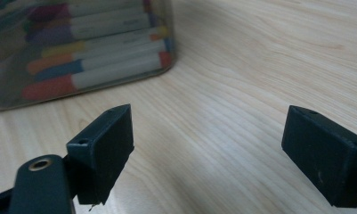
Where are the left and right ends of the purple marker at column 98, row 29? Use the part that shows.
column 27, row 42 and column 156, row 18
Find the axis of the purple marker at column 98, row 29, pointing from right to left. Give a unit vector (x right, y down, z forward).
(-0.98, 0.22, -0.03)
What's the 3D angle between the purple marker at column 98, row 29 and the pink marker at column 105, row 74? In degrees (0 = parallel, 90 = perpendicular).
3°
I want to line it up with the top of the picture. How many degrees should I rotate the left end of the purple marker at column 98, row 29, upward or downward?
turn it 11° upward
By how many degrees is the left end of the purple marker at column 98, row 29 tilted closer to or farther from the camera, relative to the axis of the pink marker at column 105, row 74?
0°
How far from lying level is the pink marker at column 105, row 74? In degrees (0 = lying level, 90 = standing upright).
1°
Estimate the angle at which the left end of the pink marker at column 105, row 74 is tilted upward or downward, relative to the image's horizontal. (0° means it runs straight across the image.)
15° downward
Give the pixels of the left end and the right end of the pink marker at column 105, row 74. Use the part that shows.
column 22, row 96 and column 170, row 57
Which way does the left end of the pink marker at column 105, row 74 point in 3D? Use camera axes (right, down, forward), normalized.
(-0.96, 0.26, 0.00)
